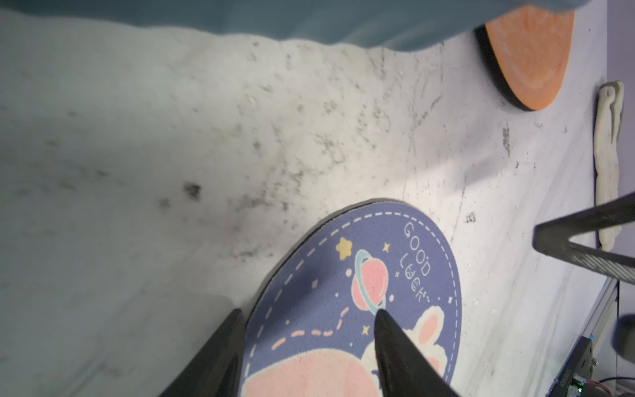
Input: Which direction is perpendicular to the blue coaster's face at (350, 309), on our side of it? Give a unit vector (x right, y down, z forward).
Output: (0.49, 0.09, -0.87)
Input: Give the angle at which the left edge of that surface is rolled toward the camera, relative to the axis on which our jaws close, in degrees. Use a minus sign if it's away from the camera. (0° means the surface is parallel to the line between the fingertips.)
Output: 28
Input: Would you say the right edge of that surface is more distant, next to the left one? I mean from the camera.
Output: yes
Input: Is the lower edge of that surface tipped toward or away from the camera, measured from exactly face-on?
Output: away
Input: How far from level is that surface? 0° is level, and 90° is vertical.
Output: 1 degree
